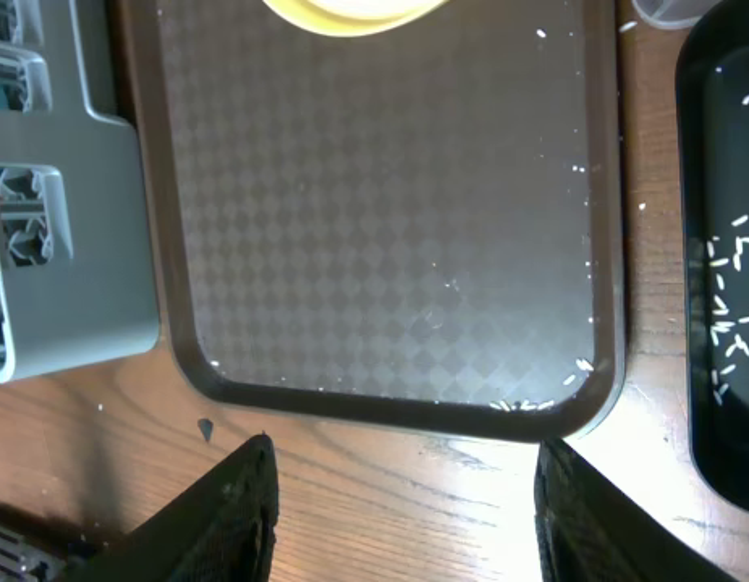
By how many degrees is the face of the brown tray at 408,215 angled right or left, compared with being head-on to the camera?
27° left.
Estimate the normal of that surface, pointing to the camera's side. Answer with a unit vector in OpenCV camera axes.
x=-0.51, y=0.16, z=-0.84
